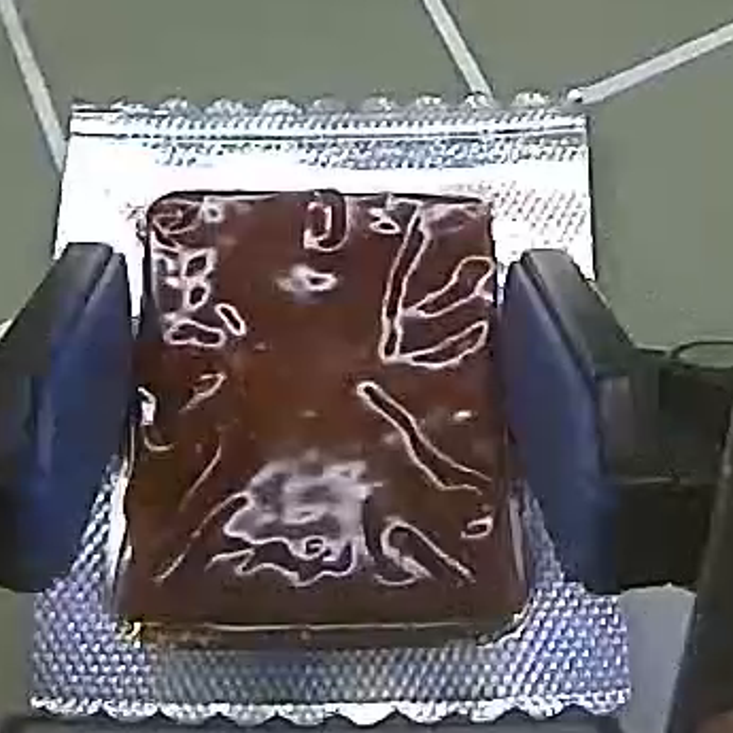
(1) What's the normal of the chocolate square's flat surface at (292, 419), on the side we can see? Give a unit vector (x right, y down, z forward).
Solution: x=0.00, y=-0.25, z=-0.97
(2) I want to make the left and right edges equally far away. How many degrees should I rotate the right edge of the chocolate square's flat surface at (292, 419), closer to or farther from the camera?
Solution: turn it 2 degrees farther from the camera
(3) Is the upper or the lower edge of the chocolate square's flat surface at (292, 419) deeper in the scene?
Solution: upper
